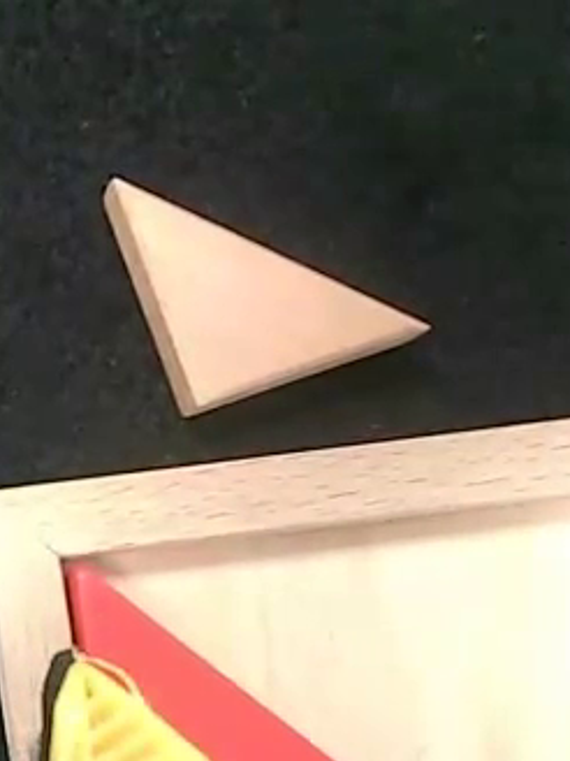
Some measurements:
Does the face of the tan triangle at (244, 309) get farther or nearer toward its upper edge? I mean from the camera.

Farther.

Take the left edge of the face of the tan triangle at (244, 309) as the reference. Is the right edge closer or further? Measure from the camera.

Further.

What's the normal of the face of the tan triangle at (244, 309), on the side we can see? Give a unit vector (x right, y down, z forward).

[0.35, -0.26, -0.90]

